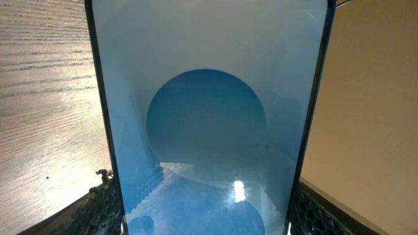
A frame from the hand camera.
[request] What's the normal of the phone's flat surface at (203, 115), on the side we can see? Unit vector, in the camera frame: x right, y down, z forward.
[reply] [-0.02, 0.30, -0.95]
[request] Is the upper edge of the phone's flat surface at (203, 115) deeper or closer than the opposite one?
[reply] closer
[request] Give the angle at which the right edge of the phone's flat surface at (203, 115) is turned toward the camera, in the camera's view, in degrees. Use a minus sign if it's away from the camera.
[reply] 3
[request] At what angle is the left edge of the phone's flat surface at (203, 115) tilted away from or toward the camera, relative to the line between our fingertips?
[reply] 1° away from the camera
